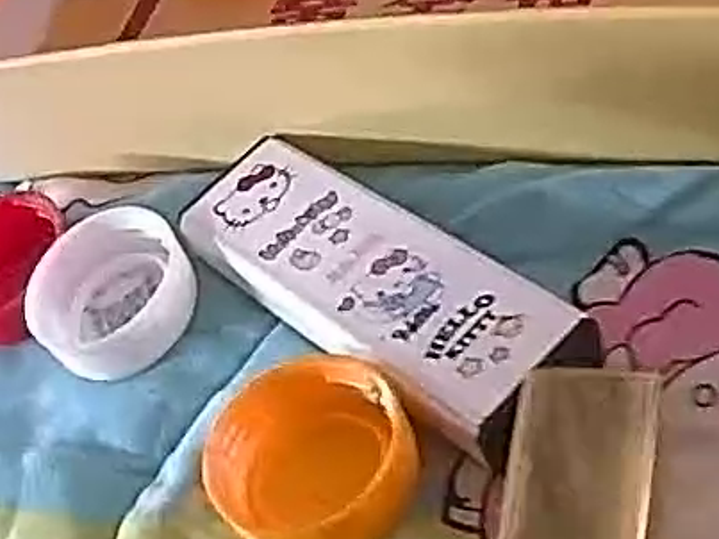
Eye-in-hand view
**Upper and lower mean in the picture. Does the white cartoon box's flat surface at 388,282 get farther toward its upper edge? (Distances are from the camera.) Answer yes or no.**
yes

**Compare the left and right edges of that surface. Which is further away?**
left

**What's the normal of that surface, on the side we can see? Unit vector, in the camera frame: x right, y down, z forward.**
(-0.30, -0.63, -0.71)

